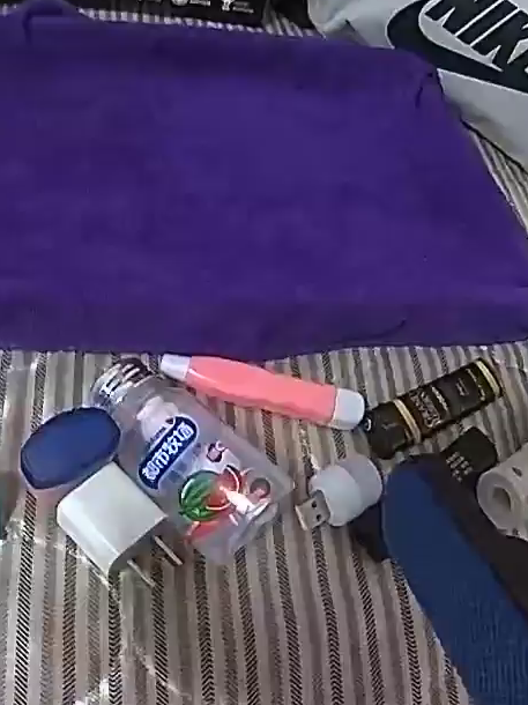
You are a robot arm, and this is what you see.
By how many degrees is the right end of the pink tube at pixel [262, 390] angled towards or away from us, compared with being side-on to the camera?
7° away
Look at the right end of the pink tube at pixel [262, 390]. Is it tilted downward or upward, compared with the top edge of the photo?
down
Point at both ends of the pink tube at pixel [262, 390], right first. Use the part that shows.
[364, 416] and [159, 362]
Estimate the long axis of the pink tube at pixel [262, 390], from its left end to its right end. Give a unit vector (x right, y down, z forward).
(0.96, 0.26, 0.11)
